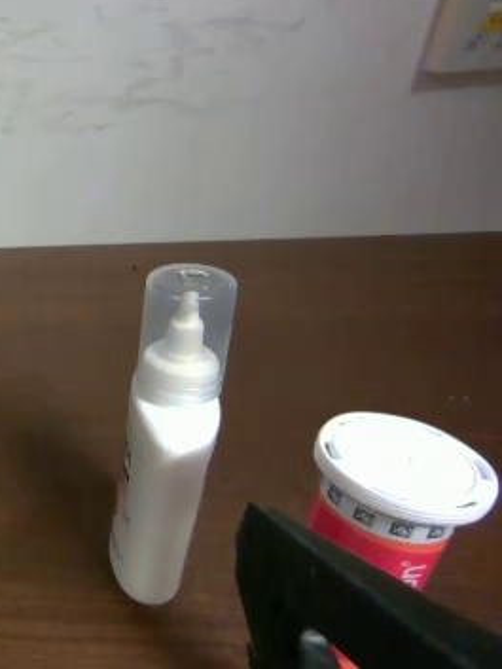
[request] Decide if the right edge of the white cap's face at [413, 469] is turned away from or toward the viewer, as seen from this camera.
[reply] away
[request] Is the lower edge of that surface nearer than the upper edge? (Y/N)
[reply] Y
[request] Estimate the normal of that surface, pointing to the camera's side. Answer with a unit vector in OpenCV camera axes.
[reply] x=0.10, y=-0.86, z=-0.51
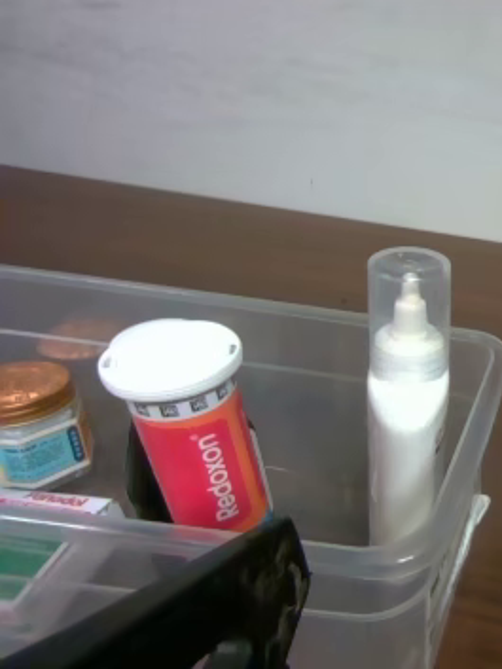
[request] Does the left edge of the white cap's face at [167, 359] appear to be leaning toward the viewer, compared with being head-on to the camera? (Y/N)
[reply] N
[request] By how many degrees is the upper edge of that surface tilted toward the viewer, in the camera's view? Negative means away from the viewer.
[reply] -50
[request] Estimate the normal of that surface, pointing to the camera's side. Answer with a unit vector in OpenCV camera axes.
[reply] x=-0.19, y=-0.77, z=-0.62
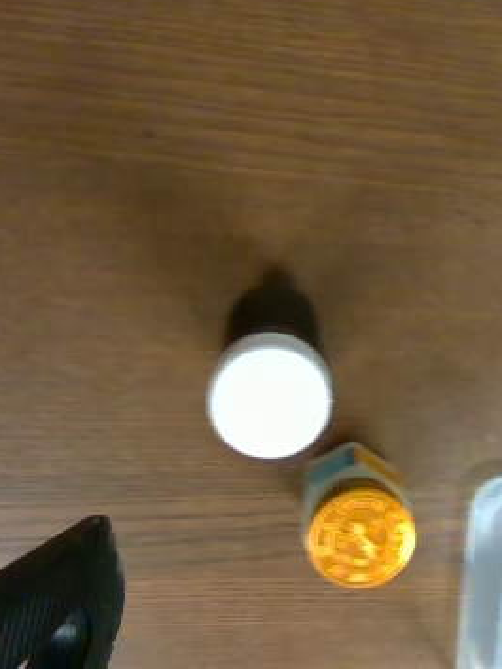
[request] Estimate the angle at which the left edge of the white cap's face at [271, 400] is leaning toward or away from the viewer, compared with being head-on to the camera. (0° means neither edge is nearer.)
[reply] 0°
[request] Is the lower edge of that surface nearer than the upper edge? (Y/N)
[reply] N
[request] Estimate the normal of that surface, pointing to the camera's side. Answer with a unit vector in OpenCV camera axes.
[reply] x=-0.04, y=0.26, z=-0.96
